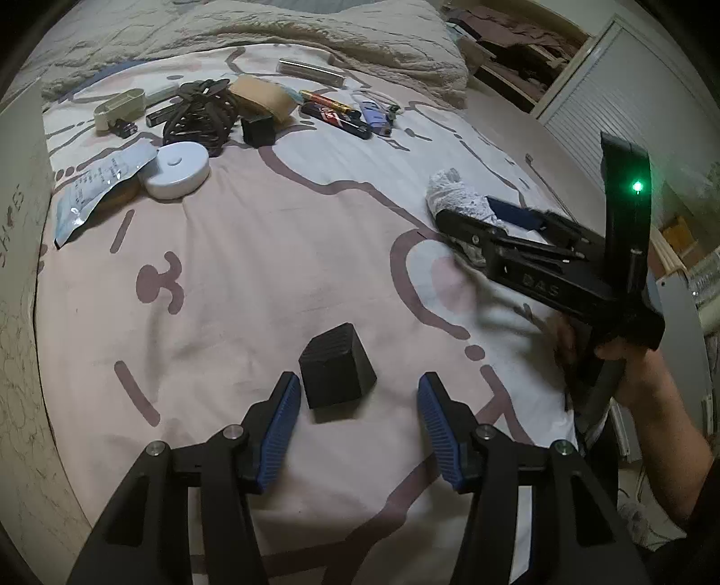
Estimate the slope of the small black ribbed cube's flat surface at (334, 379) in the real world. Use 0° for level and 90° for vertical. 37 degrees
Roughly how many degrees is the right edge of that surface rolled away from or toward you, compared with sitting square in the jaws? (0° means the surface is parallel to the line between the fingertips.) 5 degrees toward
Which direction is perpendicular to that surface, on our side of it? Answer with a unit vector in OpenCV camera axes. (-0.06, -0.01, -1.00)
